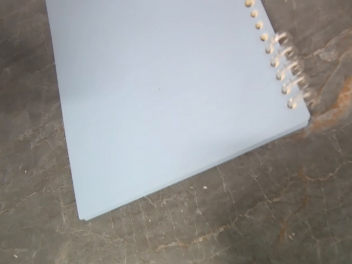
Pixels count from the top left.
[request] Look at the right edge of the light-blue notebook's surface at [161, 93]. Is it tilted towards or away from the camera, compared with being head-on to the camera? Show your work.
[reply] Normal (right, down, forward): (-0.51, -0.28, -0.82)
Result: Towards.
